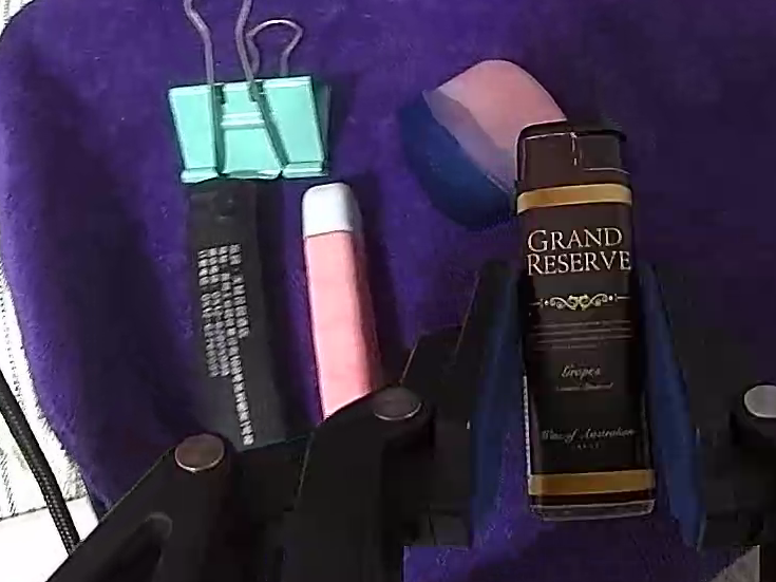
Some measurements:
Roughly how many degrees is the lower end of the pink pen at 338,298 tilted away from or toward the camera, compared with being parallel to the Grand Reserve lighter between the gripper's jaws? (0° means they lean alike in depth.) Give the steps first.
Ends: lower 356,412; upper 326,183
Axis, upper to lower (right, down, forward): (0.14, 0.96, -0.26)
Other ends: lower 593,520; upper 566,119
Other axis, upper to lower: (-0.04, 0.97, -0.23)
Result: Toward the camera by 3 degrees.
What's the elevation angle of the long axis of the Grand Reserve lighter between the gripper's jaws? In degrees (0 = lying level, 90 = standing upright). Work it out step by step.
Ends: lower 593,520; upper 566,119
Axis, upper to lower (right, down, forward): (-0.04, 0.97, -0.23)
Up: (-0.18, -0.23, -0.95)
Result: 0 degrees.
